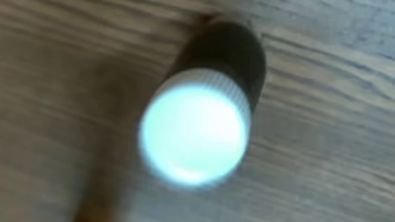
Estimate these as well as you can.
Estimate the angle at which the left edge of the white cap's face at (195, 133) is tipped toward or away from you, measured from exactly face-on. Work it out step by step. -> Normal (right, down, forward): (-0.08, 0.16, -0.98)
Result: away by 5 deg
